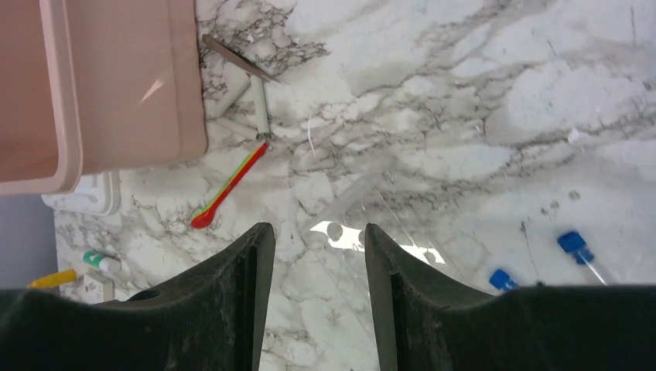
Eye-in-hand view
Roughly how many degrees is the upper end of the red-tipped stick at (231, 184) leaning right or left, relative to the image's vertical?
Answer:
right by 39 degrees
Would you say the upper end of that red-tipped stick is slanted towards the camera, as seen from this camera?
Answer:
yes
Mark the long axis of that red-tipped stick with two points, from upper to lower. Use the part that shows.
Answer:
(266, 141) and (194, 228)
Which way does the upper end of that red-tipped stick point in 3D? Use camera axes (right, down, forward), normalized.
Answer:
[0.65, -0.64, -0.41]
